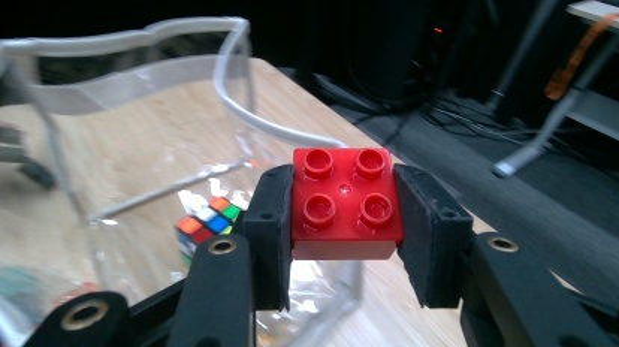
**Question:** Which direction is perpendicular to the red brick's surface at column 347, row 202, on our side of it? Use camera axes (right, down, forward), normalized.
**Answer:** [-0.05, -0.56, -0.83]

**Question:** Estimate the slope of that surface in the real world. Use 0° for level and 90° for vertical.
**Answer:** 15 deg

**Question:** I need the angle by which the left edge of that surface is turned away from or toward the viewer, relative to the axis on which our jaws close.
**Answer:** away by 2 deg

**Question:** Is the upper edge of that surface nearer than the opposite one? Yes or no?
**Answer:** no

